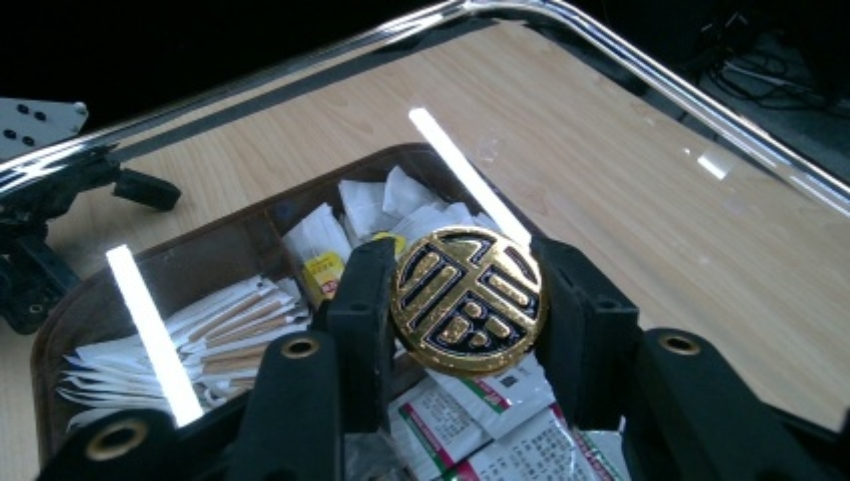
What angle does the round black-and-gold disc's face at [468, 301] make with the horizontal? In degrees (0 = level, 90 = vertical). 5°.
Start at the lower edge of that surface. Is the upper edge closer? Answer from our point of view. No.
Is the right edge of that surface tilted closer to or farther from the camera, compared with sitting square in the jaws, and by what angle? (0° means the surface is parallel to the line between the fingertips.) Closer by 5°.
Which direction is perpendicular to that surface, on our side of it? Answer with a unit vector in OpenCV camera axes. x=-0.08, y=-0.55, z=-0.83
